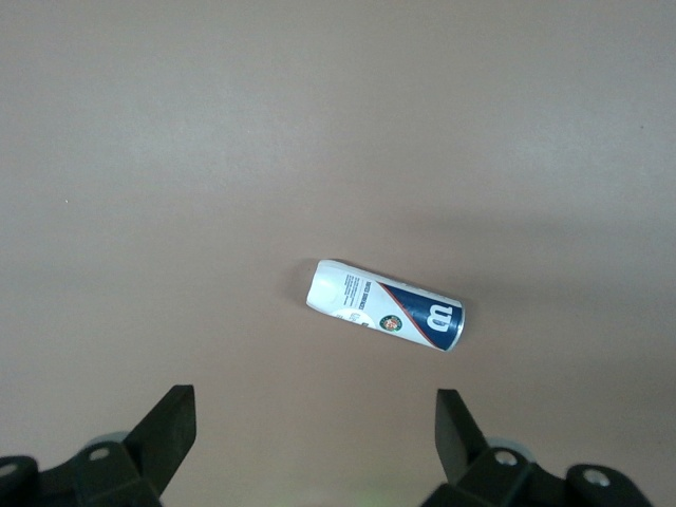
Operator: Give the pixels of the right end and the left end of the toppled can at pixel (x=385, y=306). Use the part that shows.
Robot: (x=462, y=333) and (x=311, y=280)
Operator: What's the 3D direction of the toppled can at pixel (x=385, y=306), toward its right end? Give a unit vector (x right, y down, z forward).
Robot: x=0.94, y=0.33, z=-0.01
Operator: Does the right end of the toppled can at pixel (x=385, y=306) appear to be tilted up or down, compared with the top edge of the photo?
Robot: down
